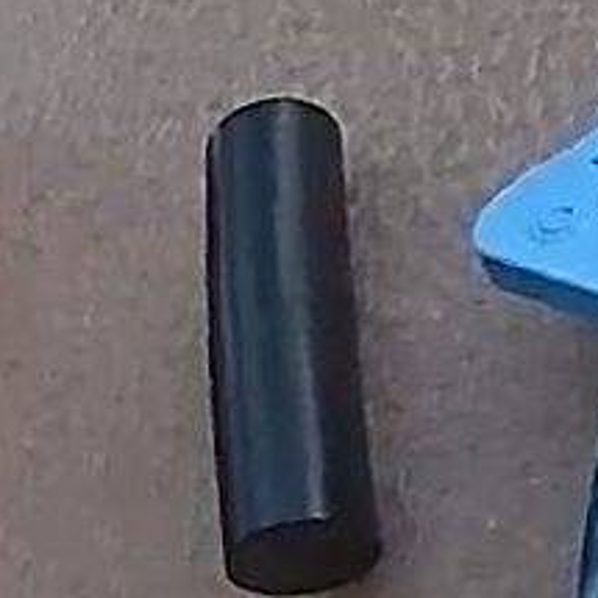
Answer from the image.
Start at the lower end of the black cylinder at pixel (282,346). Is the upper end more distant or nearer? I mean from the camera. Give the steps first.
Ends: upper (274,98); lower (304,594)
Axis, lower to upper (right, down, forward): x=-0.07, y=-0.83, z=0.55
Result: more distant

